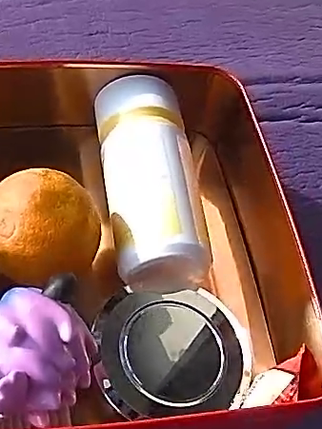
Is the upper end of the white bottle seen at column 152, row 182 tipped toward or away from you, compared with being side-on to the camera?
away from me

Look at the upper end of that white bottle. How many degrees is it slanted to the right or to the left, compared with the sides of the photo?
10° to the left

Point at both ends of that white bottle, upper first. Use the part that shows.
column 131, row 74 and column 170, row 291

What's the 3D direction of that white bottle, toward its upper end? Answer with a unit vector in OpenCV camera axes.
(-0.14, -0.84, 0.52)

